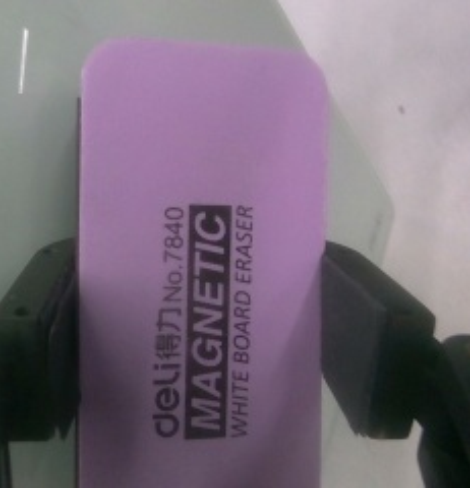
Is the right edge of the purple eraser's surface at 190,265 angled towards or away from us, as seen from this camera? away
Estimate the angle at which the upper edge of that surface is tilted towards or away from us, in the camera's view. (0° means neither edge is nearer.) away by 1 degree
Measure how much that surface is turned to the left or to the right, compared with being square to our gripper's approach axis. right by 5 degrees
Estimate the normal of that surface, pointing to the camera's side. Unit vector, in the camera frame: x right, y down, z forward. (0.27, -0.07, -0.96)
